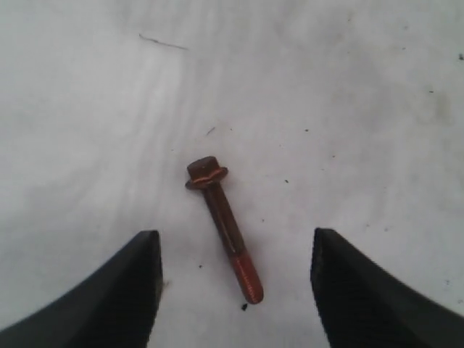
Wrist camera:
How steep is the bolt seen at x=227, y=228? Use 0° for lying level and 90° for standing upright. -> 1 degree
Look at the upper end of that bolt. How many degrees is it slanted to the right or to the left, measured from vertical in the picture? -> 22 degrees left
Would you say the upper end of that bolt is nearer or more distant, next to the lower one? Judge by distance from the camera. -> nearer
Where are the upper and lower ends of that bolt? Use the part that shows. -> x=199, y=159 and x=258, y=302
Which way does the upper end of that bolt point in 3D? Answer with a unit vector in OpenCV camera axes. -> (-0.37, -0.91, -0.17)
